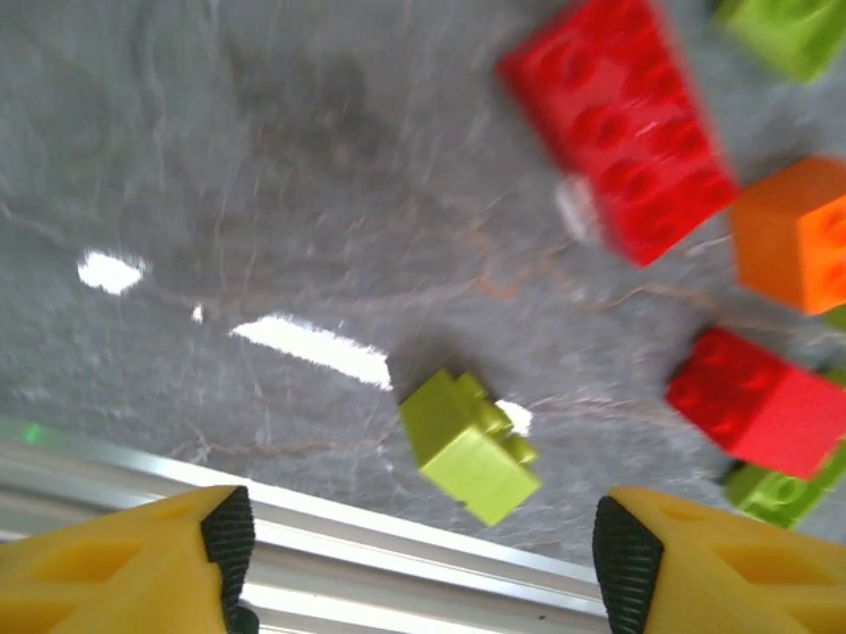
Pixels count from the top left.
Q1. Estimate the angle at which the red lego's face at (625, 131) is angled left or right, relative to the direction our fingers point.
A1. 12 degrees right.

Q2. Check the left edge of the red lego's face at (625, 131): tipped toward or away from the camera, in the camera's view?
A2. Toward the camera.

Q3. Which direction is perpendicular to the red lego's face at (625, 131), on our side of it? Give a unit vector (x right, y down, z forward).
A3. (0.21, 0.38, -0.90)

